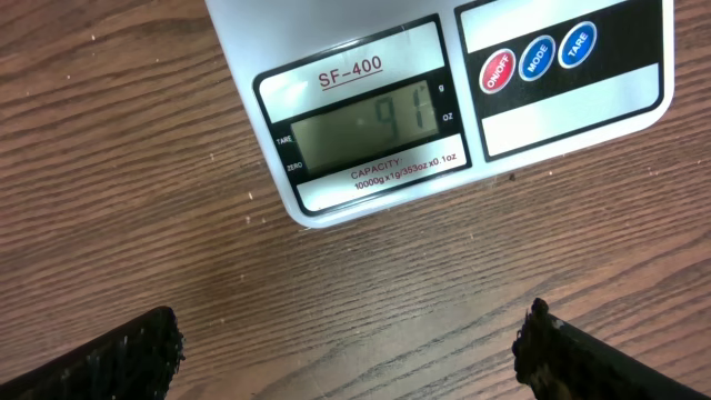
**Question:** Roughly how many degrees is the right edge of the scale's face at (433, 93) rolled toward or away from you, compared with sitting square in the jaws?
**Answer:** 2° away from me

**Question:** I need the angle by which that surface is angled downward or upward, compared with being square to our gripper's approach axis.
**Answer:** 7° upward

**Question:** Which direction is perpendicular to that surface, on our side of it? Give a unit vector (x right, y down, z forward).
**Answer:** (0.03, 0.32, -0.95)

